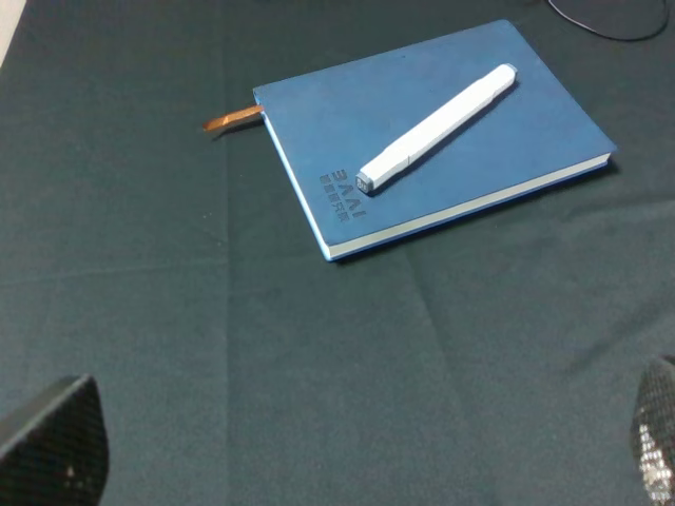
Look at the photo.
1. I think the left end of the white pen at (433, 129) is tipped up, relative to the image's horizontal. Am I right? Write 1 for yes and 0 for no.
0
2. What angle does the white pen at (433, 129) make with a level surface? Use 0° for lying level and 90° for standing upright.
0 degrees
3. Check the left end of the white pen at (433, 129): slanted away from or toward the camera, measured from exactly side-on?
toward
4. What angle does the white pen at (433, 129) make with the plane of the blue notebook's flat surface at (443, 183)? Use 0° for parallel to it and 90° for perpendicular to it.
0 degrees
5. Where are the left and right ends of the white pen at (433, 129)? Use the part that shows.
(358, 187) and (513, 66)
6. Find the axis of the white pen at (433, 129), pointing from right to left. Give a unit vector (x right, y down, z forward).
(-0.71, 0.58, -0.39)
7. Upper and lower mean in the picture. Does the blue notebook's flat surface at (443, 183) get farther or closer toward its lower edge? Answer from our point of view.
closer
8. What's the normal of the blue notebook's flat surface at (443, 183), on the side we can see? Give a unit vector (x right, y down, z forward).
(-0.02, -0.56, -0.83)
